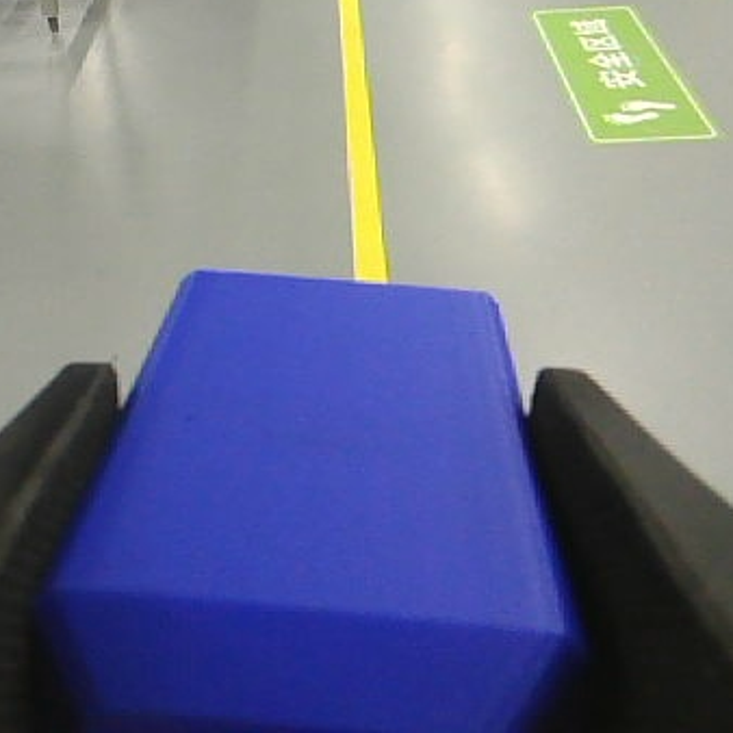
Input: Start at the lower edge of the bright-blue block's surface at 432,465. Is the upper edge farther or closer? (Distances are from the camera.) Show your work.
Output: Normal (right, down, forward): [0.02, -0.85, -0.53]
Result: farther
